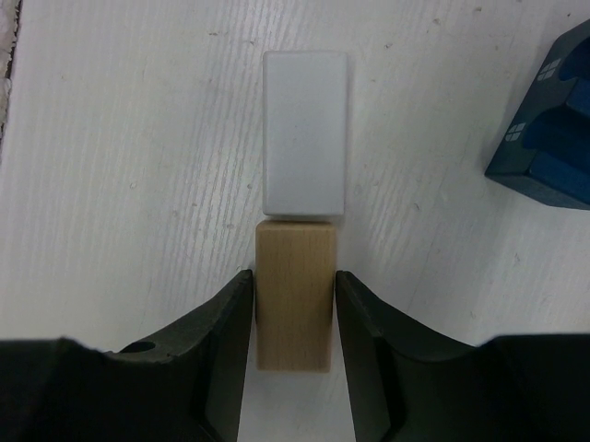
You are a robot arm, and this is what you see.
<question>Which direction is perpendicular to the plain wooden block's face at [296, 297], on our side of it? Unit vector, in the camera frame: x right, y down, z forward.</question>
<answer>(-0.04, 0.09, -1.00)</answer>
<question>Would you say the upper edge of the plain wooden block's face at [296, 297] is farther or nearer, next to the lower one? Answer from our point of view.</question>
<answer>nearer</answer>
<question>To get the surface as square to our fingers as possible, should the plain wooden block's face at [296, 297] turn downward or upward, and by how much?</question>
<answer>turn it down by 44 deg</answer>
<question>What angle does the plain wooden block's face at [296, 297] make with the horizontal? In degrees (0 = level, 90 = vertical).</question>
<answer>2 deg</answer>
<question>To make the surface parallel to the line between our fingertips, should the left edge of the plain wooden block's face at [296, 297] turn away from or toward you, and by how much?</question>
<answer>turn it toward me by 1 deg</answer>
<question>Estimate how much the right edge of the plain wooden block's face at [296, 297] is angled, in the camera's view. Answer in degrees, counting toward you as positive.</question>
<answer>2</answer>
